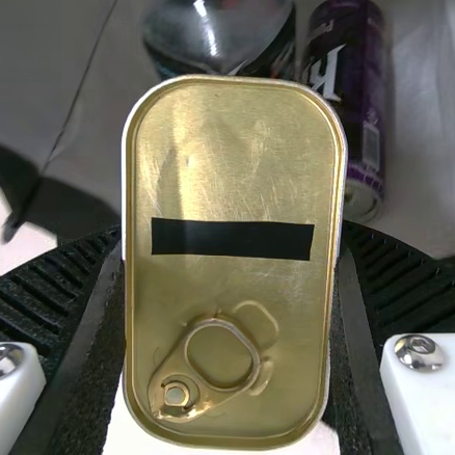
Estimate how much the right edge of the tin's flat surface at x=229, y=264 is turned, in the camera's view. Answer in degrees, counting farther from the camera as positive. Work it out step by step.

Normal (right, down, forward): [-0.06, 0.12, -0.99]
Result: -3

